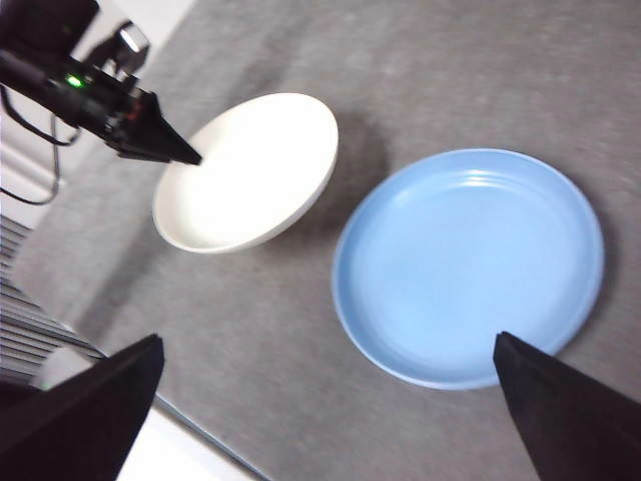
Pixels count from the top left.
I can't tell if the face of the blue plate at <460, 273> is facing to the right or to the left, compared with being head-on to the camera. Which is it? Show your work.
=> Normal (right, down, forward): (-0.42, -0.42, -0.81)
Result: Left
